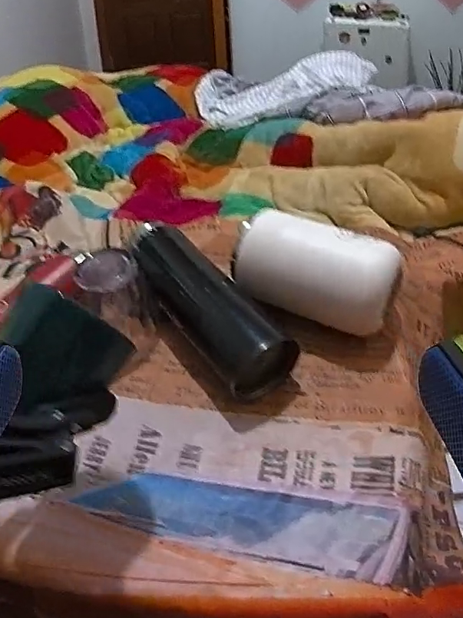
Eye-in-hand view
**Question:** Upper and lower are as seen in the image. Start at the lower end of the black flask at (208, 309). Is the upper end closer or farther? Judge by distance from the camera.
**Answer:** Farther.

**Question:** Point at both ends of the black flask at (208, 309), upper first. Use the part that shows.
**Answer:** (141, 230) and (277, 386)

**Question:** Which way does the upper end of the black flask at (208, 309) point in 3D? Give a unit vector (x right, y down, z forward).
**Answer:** x=-0.55, y=-0.59, z=0.59

